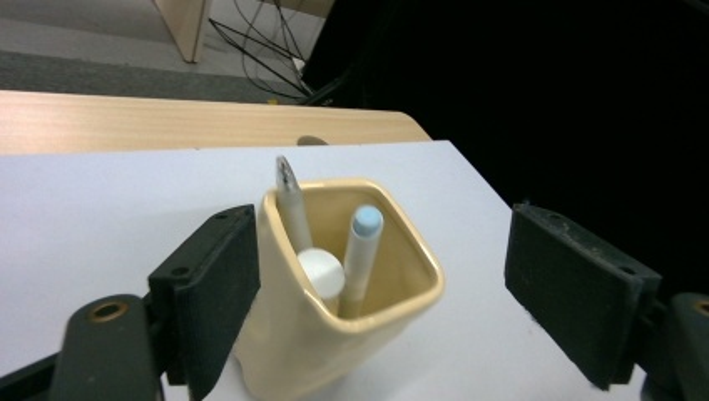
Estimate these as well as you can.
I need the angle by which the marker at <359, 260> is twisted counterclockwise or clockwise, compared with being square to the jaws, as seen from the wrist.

6 degrees clockwise

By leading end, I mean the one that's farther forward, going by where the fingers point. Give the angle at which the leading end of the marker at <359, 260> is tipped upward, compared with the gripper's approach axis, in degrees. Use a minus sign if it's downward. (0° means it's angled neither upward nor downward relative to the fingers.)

-64

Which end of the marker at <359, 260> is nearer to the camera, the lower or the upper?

The upper end

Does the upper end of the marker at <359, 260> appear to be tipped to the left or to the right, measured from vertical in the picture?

To the right

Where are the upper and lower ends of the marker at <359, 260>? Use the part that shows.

<369, 205> and <348, 318>

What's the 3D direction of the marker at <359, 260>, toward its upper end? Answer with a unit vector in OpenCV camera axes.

[0.10, -0.72, -0.68]

